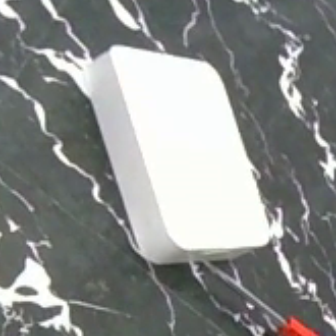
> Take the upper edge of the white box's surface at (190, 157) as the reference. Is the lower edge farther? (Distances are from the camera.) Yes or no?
No.
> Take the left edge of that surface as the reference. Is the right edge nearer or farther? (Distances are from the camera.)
Farther.
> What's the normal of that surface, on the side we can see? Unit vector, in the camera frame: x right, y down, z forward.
(0.62, -0.38, -0.68)
